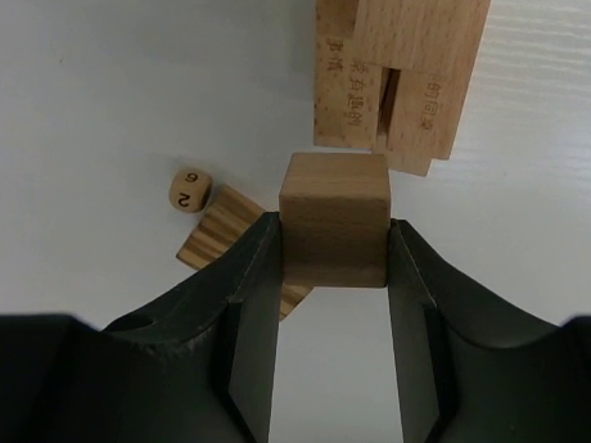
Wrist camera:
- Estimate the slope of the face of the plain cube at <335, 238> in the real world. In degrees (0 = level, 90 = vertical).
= 9°
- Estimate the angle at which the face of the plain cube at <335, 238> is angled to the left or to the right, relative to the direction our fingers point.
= left by 4°
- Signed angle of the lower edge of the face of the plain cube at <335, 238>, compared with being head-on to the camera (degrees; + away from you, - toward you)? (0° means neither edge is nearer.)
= 28
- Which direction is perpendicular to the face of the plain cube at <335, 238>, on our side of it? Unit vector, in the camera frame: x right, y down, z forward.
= [-0.14, 0.44, -0.89]
